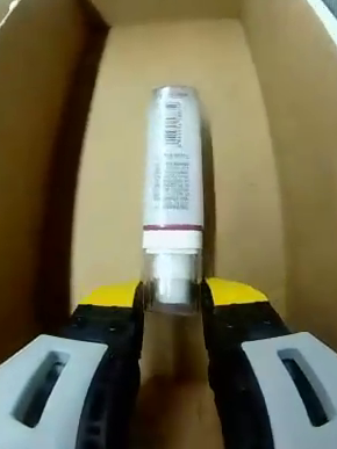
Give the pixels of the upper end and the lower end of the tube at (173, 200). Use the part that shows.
(174, 86) and (173, 313)
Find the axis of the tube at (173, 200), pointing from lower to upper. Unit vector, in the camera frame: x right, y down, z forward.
x=0.01, y=-0.99, z=0.11
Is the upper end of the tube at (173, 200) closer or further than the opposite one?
further
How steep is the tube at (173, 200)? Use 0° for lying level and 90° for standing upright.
2 degrees
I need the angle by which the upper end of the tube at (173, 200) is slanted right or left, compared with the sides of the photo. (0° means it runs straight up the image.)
0 degrees
